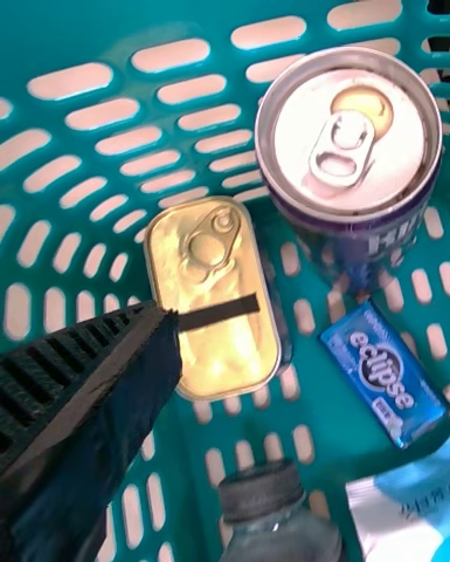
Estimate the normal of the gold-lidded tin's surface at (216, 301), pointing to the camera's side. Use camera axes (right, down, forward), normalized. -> (-0.27, -0.13, -0.95)
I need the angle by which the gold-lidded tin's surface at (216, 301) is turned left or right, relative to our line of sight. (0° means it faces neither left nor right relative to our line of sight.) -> 17° left
